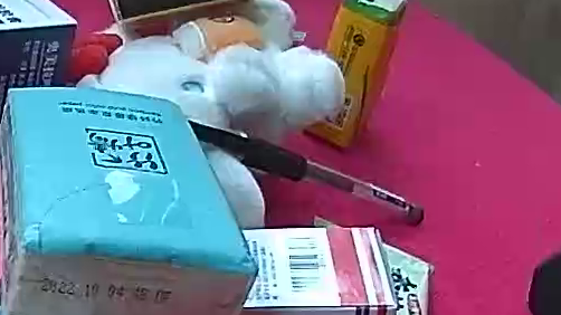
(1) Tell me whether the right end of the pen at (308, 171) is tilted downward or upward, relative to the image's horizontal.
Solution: Down.
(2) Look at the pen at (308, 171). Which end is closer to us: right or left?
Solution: Left.
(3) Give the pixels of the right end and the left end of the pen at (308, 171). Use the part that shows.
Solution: (425, 214) and (188, 134)
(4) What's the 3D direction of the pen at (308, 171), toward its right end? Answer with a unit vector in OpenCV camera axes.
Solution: [0.66, 0.19, 0.73]
